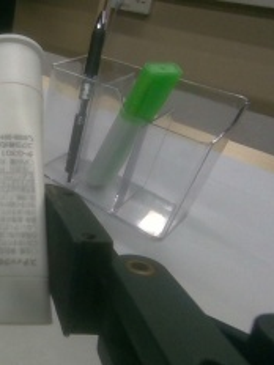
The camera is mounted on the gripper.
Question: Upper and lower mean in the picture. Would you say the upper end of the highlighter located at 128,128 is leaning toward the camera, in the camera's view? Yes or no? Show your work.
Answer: Ends: upper 168,61; lower 92,186
Axis, lower to upper (right, down, forward): x=0.47, y=-0.71, z=-0.53
Result: Yes.

